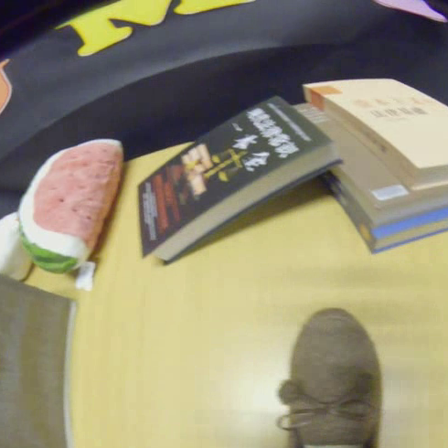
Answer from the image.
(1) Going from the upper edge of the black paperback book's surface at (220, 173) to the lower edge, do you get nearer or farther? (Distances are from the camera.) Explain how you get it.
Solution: Normal (right, down, forward): (-0.58, -0.41, -0.71)
Result: Nearer
